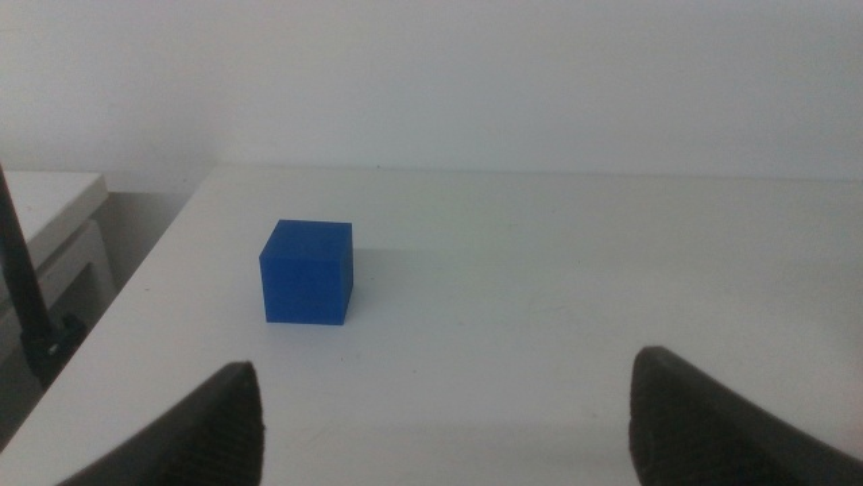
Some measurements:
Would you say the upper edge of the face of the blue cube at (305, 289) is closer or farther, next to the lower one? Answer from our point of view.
closer
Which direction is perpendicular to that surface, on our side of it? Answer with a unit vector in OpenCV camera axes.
x=0.00, y=0.58, z=-0.82
